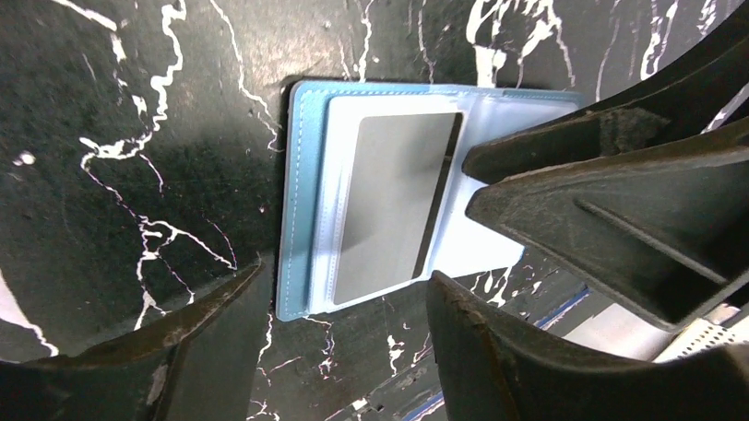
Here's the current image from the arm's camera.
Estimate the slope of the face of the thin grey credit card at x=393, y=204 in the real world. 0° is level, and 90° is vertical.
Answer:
1 degree
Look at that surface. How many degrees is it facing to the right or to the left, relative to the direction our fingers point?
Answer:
32 degrees to the right
